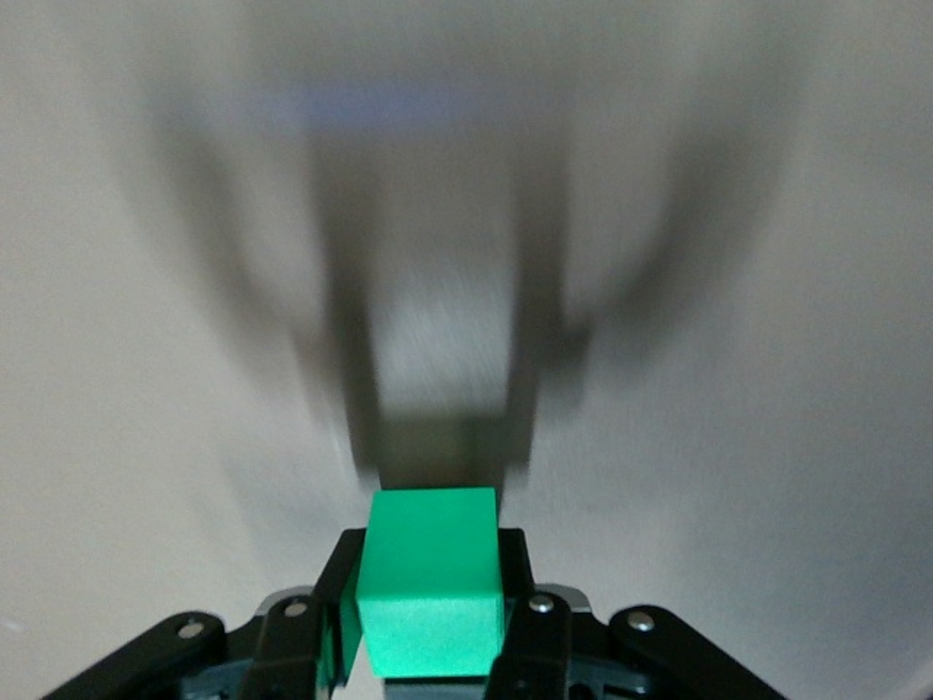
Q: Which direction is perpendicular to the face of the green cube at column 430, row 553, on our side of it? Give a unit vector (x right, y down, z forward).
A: [0.00, -0.88, -0.47]
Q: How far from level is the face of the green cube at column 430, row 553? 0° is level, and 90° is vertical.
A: 85°.
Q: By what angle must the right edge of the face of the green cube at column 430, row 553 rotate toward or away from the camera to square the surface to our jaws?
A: Turn it toward the camera by 1°.
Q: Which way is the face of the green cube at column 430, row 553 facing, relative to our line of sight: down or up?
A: Up.
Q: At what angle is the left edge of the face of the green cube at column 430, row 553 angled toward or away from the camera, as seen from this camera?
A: Away from the camera by 3°.
